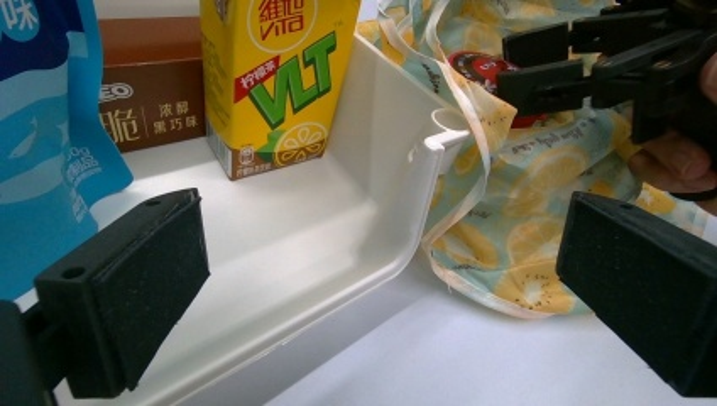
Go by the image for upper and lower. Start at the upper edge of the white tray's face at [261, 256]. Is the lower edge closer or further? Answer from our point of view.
closer

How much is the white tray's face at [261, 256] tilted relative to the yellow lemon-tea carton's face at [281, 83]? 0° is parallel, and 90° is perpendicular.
88°

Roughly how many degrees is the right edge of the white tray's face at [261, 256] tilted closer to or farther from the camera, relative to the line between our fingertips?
13° farther

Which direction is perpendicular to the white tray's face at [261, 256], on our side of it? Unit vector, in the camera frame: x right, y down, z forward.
(0.23, -0.65, -0.72)

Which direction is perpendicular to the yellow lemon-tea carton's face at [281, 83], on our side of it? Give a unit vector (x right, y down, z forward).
(0.55, 0.68, -0.48)

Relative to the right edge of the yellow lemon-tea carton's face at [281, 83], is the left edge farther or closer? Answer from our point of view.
closer

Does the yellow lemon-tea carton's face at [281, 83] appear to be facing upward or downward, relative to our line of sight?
down

